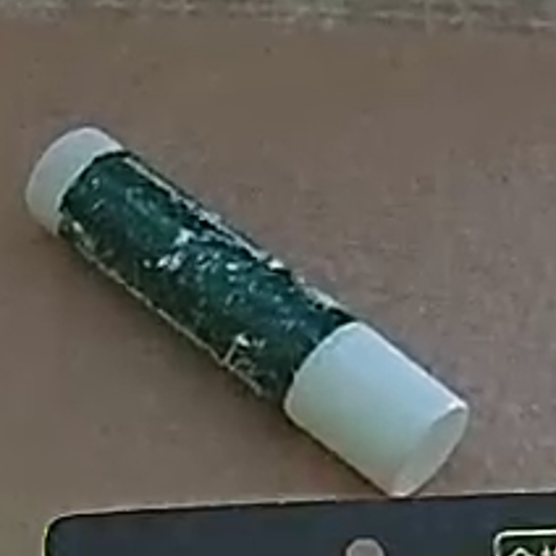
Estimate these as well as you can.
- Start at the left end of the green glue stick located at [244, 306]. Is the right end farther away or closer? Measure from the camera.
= Closer
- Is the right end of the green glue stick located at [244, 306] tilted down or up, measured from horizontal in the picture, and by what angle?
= 38 deg down
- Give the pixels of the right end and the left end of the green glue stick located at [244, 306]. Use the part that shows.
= [442, 465] and [45, 151]
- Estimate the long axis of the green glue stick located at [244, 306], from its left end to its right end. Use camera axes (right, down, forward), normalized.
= x=0.72, y=0.57, z=-0.40
